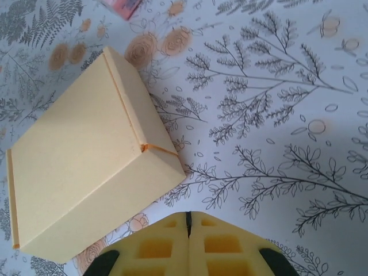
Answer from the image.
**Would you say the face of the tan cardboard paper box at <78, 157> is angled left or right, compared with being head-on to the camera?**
left

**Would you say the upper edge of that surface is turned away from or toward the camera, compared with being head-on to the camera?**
away from the camera

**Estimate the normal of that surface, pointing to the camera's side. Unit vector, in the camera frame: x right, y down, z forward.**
[-0.48, -0.24, -0.84]

